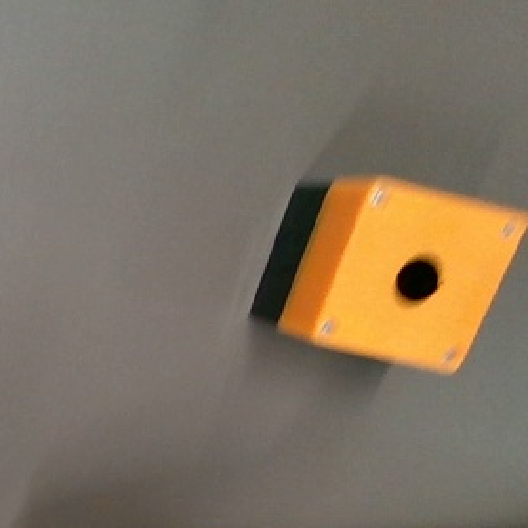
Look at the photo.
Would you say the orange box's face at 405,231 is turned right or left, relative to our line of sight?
right
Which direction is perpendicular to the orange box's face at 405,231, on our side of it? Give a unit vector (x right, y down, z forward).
[0.44, 0.12, -0.89]
